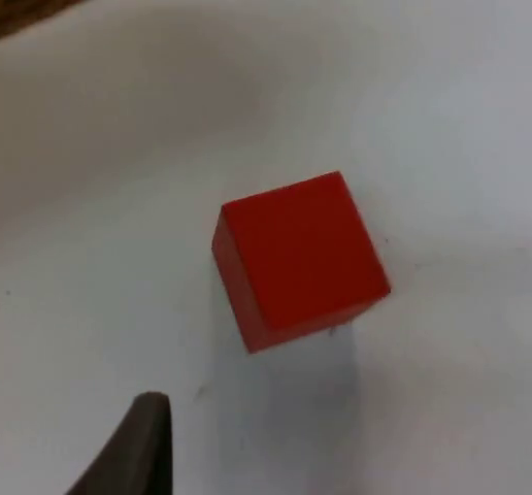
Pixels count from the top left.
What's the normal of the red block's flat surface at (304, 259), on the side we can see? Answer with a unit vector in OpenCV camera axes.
[0.20, -0.29, -0.94]
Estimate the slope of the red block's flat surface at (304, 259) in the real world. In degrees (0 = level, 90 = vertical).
3°.
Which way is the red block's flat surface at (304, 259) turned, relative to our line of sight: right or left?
Right.
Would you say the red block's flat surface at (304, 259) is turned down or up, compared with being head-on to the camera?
Up.
